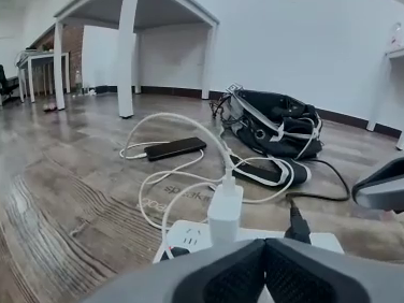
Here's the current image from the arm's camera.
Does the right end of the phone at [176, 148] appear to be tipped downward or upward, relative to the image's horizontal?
Up
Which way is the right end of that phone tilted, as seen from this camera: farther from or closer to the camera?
Farther
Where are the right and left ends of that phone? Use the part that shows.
[206, 142] and [145, 154]
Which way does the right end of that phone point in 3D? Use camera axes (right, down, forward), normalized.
[0.92, -0.20, 0.34]
